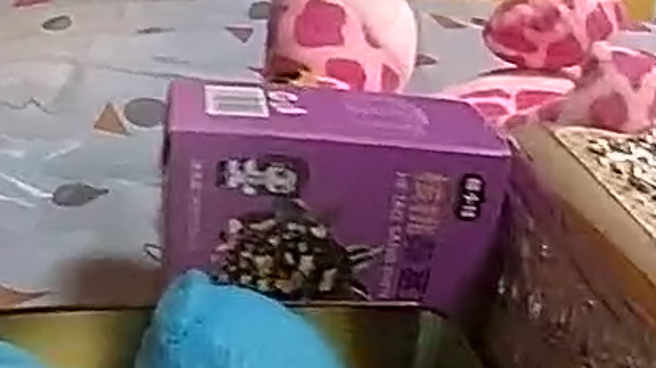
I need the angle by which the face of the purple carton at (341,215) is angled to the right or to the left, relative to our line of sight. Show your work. Normal (right, down, forward): [0.11, 0.34, -0.94]
Result: 8° to the right.
